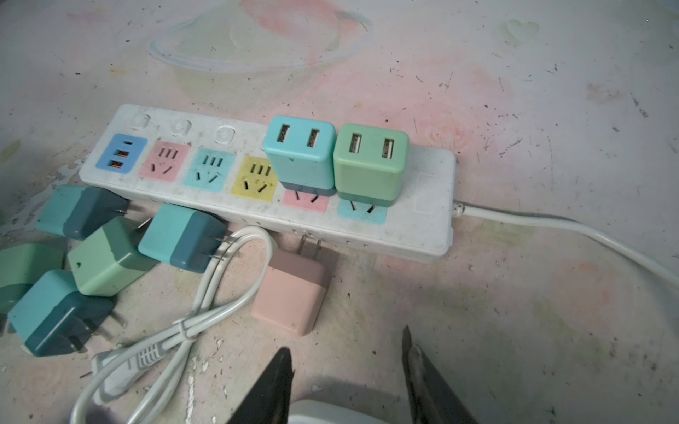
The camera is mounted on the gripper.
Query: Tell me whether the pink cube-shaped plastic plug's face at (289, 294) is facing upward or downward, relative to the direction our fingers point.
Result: up
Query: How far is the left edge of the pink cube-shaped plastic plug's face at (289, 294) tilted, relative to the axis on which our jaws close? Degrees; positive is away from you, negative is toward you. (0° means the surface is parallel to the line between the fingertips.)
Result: 6
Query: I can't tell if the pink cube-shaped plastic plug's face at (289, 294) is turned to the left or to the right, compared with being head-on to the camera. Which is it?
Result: left
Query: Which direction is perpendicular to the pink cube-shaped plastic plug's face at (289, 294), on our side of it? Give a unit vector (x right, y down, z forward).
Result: (-0.11, -0.35, -0.93)
